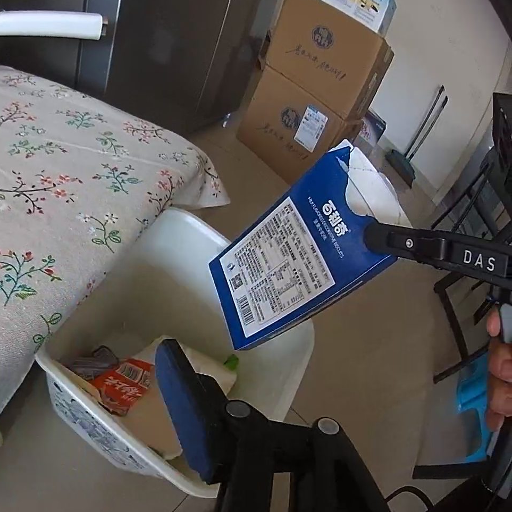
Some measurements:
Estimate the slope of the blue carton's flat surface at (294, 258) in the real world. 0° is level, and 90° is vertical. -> 70 degrees
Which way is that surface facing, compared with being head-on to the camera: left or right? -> Left
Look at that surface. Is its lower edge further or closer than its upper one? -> Closer
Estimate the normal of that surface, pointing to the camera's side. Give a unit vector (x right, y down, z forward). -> [-0.53, -0.15, -0.83]
